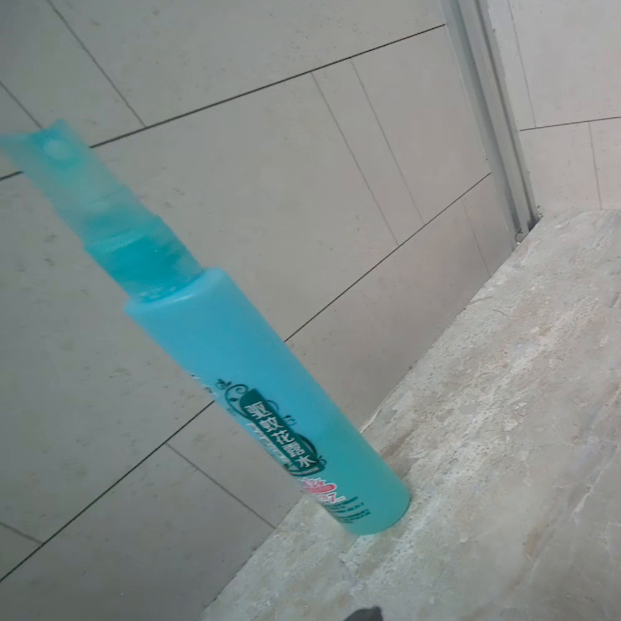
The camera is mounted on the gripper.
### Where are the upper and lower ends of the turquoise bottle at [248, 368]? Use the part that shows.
[25, 130] and [392, 525]

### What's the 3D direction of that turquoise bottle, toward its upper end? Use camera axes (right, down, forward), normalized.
x=-0.51, y=-0.80, z=-0.31

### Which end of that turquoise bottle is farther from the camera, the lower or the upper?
lower

